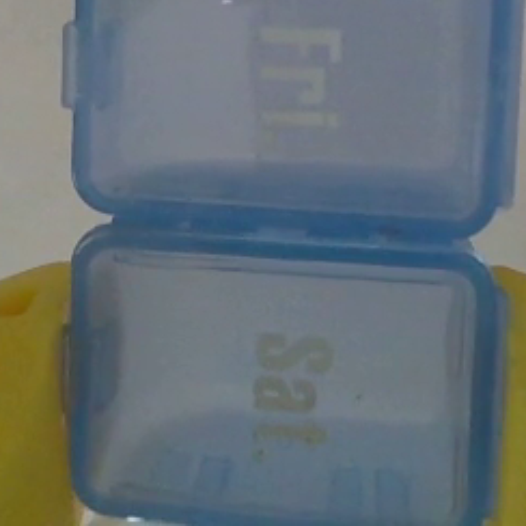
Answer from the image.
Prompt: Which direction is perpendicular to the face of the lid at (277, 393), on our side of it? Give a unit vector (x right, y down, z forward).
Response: (-0.12, 0.32, -0.94)

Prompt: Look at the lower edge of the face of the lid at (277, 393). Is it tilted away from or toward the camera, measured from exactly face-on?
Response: Away

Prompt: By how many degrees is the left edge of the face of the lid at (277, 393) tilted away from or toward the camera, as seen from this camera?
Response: Away by 7 deg

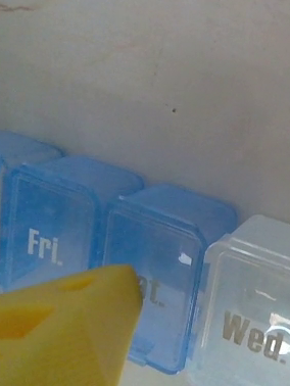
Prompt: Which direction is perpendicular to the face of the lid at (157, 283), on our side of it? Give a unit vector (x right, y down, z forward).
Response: (-0.54, 0.21, -0.81)

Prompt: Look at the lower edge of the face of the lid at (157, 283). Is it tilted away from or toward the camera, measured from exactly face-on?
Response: Away

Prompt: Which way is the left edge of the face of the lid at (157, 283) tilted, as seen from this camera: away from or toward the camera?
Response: Away

